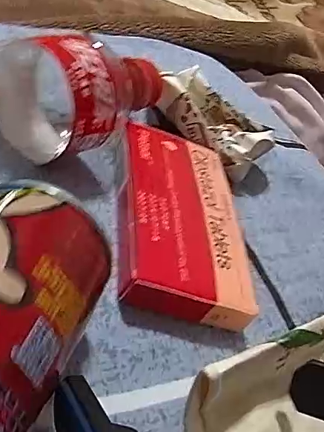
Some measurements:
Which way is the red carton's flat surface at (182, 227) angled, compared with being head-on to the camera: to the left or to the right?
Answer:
to the right
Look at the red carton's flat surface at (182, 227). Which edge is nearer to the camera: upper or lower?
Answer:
the lower edge
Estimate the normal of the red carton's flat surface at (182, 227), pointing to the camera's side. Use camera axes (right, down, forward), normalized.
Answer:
(0.42, -0.69, -0.59)
